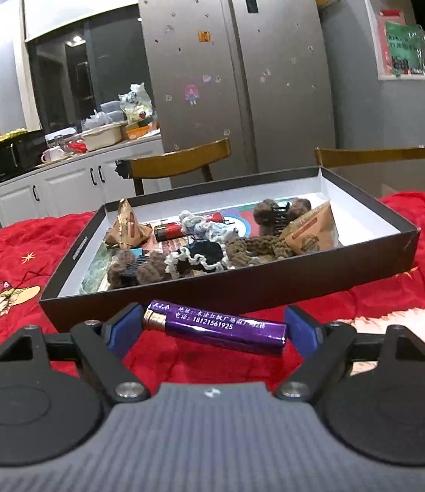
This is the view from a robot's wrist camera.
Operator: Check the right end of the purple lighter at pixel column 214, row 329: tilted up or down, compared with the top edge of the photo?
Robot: Down
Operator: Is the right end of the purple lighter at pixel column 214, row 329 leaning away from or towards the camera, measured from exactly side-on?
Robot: Towards
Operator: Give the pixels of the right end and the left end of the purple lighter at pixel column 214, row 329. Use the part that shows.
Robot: column 285, row 342 and column 144, row 311
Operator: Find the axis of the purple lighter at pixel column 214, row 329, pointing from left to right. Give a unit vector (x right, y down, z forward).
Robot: (0.95, 0.14, -0.27)
